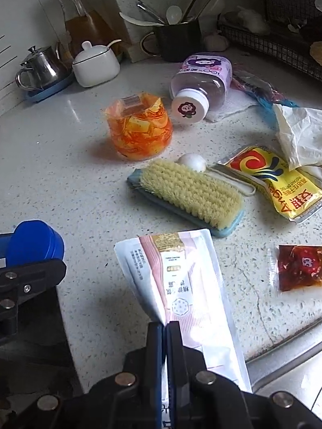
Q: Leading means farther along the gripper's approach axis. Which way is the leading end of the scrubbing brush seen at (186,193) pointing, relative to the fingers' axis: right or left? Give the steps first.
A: Ends: left (131,169); right (239,220)
Axis, right to left (right, down, forward): [-0.80, -0.43, 0.43]
Fingers: [0.01, -0.05, 1.00]
Result: left
